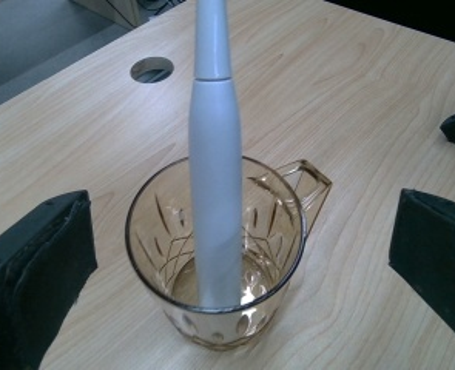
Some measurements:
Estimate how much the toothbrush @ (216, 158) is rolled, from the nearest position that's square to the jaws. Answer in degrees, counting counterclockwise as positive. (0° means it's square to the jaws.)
2
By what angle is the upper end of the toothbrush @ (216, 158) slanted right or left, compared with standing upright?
Right by 2°.
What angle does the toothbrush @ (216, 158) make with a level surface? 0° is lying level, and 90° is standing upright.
55°.
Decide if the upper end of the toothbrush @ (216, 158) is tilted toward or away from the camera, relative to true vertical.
Away from the camera.
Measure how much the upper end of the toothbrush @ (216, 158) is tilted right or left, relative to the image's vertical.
Left by 2°.
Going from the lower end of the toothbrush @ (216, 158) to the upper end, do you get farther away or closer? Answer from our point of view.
Closer.
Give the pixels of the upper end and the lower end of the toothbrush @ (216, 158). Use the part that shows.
(211, 0) and (220, 307)
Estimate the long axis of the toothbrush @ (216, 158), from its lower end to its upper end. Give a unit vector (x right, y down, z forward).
x=-0.02, y=-0.94, z=-0.33
